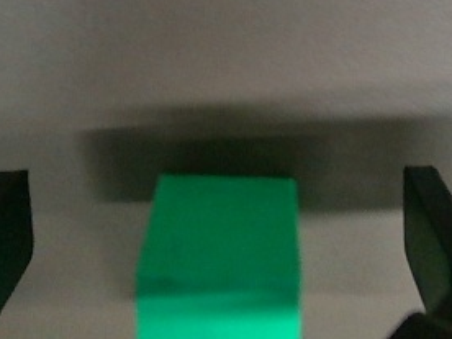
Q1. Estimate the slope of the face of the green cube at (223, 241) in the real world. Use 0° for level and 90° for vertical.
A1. 89°

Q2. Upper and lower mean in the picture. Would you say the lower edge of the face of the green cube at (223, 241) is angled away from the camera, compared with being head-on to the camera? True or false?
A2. false

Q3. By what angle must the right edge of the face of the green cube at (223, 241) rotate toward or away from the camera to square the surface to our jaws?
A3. turn it toward the camera by 2°

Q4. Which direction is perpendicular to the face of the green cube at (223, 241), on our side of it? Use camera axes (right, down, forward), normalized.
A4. x=0.01, y=-0.84, z=-0.55

